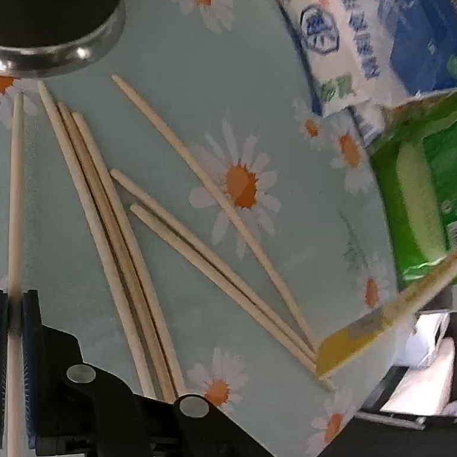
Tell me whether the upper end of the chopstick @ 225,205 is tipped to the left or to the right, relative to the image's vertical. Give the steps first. Ends: upper 113,75; lower 316,349
Result: Left.
